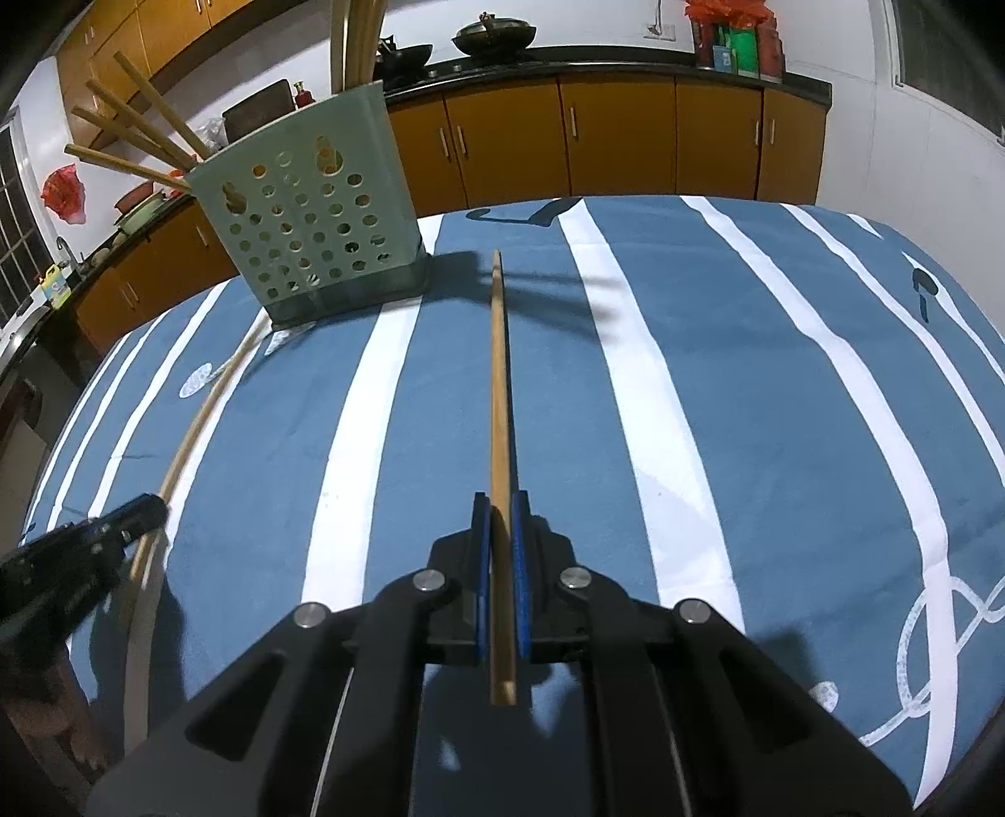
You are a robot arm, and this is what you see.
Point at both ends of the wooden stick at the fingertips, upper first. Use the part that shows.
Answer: x=497, y=250 and x=504, y=705
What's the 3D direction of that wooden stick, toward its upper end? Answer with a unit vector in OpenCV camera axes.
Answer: (-0.02, -0.71, 0.70)
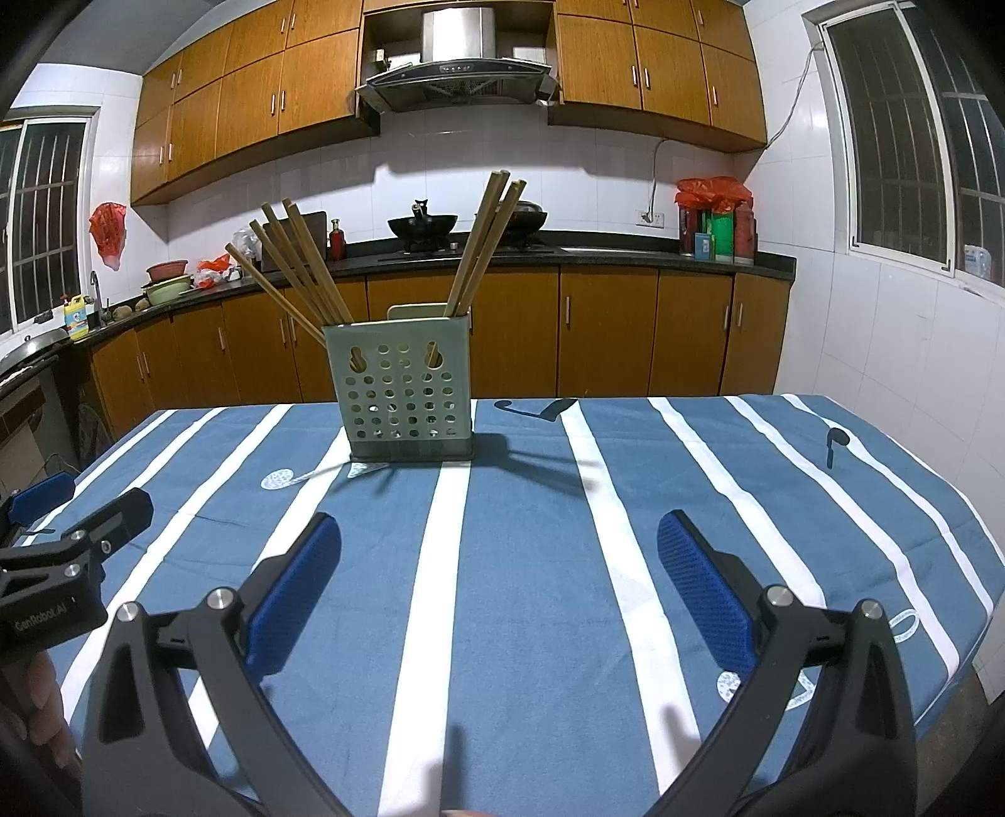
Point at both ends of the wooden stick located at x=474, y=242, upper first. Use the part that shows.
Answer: x=503, y=169 and x=447, y=316
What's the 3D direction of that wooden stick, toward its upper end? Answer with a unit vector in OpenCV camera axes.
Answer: (0.35, -0.62, -0.70)
